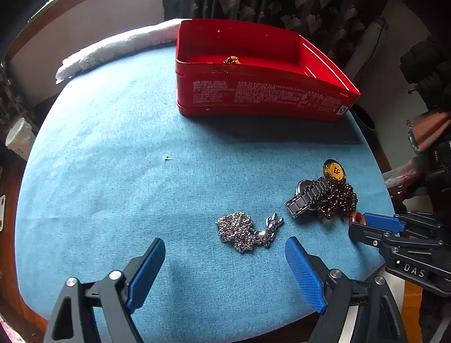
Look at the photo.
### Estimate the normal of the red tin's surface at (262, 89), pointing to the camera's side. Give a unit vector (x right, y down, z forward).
[0.17, 0.87, -0.47]

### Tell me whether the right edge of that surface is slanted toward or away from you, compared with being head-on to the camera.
away

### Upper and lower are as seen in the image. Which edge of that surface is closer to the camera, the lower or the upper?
upper

